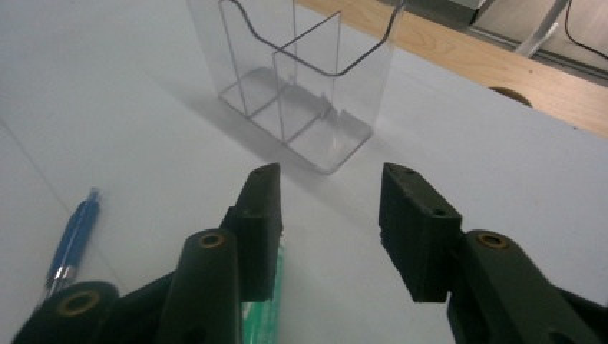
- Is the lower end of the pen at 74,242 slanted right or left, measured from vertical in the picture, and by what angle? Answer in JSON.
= {"direction": "left", "degrees": 24}
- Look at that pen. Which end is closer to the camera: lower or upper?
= the lower end
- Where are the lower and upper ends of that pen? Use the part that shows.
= 47,303 and 97,188
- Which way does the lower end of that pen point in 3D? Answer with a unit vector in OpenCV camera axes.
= x=-0.02, y=0.84, z=-0.54
